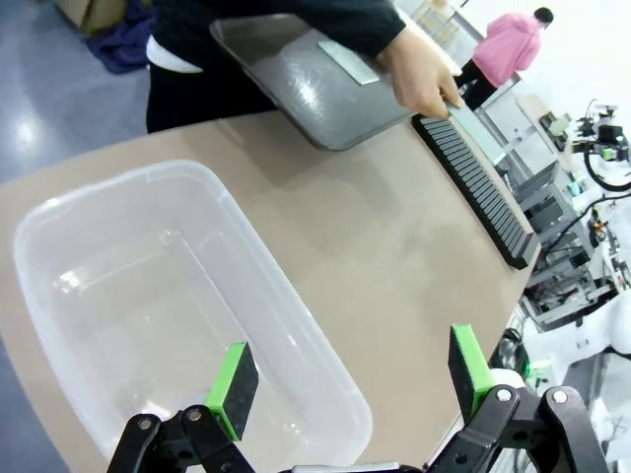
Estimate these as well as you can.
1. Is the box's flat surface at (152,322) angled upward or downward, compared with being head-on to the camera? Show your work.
Normal (right, down, forward): (0.51, -0.45, -0.74)
Result: Up.
